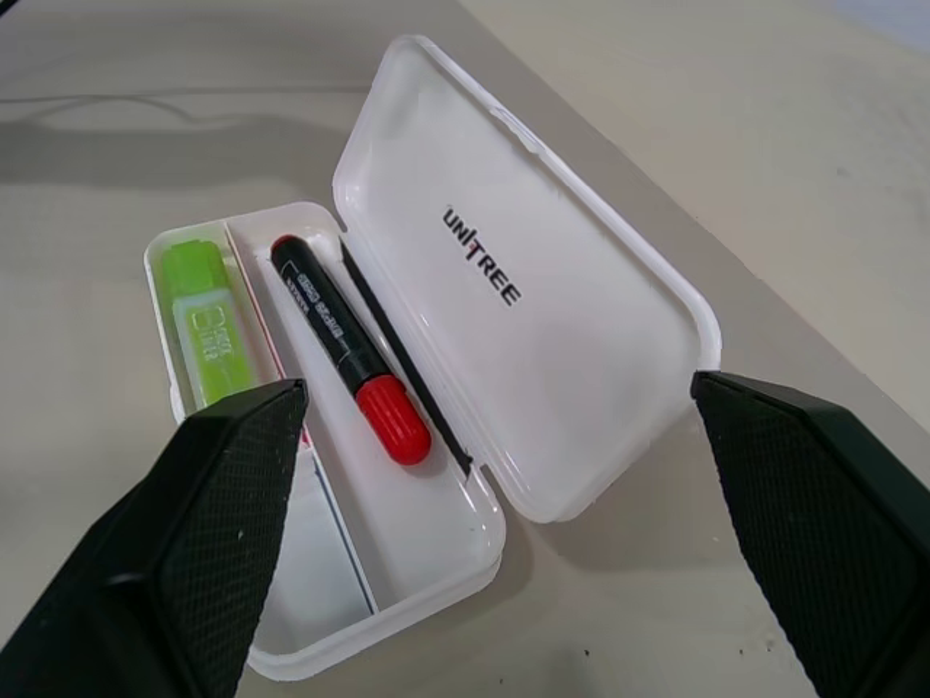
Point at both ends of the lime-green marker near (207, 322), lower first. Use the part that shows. (228, 400) and (184, 242)
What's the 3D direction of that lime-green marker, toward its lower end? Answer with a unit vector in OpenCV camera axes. x=0.44, y=0.72, z=-0.53
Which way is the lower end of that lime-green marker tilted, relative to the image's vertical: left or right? Right
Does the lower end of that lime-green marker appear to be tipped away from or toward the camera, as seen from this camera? Toward the camera
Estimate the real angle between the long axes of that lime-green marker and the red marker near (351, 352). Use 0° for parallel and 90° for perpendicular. 6°
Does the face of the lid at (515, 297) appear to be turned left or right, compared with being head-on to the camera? Left
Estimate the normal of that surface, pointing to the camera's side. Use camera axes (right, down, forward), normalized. x=-0.75, y=-0.04, z=-0.66
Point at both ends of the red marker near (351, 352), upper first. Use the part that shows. (280, 238) and (420, 462)
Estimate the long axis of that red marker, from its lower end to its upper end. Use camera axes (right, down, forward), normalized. x=-0.53, y=-0.69, z=0.49
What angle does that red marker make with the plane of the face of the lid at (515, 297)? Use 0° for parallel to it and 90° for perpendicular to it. 6°
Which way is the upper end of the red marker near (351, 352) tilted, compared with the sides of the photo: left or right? Left
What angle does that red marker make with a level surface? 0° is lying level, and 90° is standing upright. 2°
